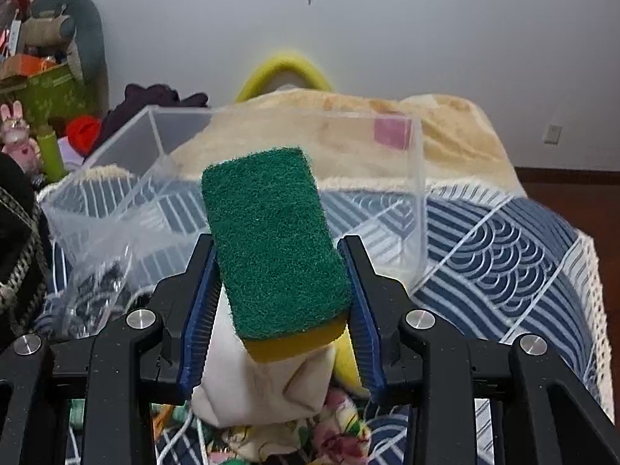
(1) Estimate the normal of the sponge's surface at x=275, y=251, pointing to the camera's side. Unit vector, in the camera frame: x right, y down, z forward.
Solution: [-0.02, -0.38, -0.93]
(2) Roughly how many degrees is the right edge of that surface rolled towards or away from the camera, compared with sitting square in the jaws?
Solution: towards by 6 degrees
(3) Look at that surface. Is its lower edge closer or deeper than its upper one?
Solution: closer
